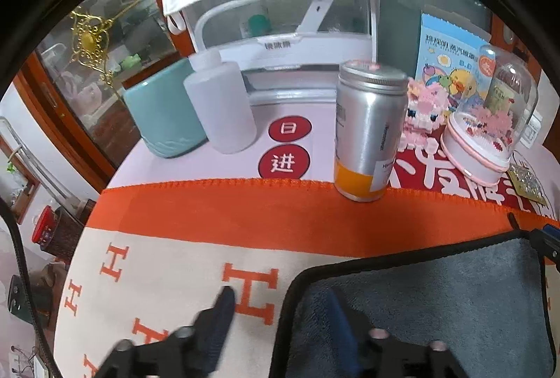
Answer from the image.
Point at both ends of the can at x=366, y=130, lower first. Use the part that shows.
x=355, y=200 and x=371, y=61
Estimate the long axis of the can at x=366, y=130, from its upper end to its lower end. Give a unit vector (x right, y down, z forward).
(0.12, 0.74, 0.67)
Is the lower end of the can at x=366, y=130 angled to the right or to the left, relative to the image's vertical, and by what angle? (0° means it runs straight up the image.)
Left by 7°.
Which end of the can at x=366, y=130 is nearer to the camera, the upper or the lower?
Upper.
